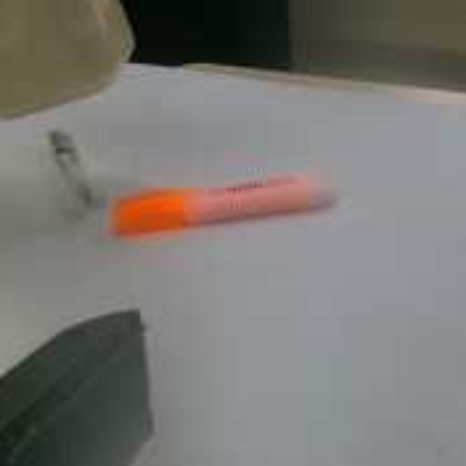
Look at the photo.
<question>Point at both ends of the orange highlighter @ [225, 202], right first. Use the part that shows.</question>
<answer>[331, 187] and [110, 218]</answer>
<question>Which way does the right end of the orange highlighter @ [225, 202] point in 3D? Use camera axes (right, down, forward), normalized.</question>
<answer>(0.98, -0.15, -0.09)</answer>
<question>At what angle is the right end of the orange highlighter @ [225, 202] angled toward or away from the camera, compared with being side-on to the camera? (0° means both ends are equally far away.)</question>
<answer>6° toward</answer>
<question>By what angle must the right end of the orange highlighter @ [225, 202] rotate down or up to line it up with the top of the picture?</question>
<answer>turn it 8° down</answer>
